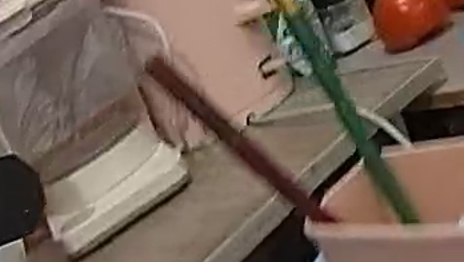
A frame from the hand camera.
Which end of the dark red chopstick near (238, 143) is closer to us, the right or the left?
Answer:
The left end.
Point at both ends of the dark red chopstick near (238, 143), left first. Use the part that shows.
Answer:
(150, 59) and (329, 225)
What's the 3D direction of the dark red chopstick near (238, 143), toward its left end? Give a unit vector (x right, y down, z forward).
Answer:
x=-0.74, y=-0.66, z=-0.13
